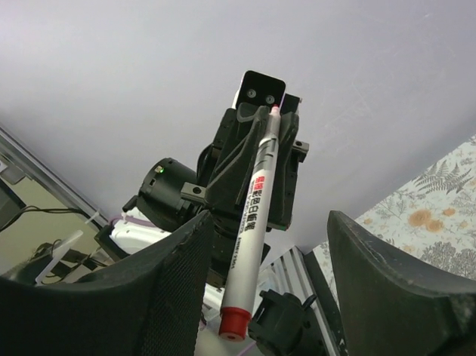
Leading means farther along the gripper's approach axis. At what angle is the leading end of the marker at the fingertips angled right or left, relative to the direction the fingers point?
7° right
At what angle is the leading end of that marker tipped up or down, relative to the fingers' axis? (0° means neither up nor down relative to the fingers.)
3° down
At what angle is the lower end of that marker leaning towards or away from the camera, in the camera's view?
40° towards
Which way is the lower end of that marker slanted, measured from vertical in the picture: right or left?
Left
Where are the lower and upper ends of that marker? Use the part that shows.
column 229, row 340 and column 278, row 106
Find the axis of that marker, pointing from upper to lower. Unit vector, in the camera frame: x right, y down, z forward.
[-0.20, 0.73, -0.66]
